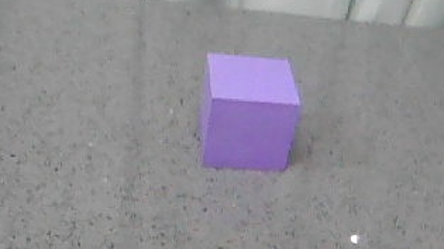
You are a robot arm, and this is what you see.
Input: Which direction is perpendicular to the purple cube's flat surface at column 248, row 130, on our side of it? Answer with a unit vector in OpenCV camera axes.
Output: (0.06, 0.58, -0.81)
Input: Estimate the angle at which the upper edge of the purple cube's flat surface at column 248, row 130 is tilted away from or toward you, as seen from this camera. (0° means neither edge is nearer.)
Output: 36 degrees toward
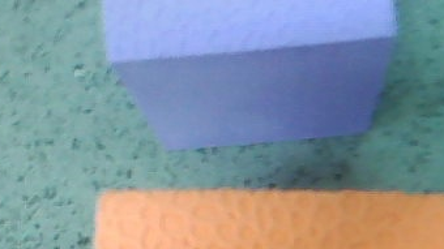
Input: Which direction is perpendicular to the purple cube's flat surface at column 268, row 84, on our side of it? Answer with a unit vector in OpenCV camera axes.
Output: (0.06, 0.94, -0.35)
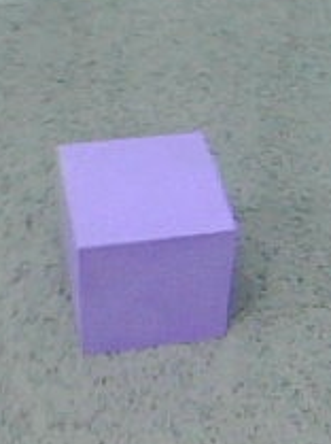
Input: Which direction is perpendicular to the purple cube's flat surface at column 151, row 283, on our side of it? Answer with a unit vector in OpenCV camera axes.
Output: (0.19, 0.66, -0.73)
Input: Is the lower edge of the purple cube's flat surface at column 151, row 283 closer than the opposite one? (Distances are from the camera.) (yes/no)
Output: no
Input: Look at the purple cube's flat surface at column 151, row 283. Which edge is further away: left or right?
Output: right
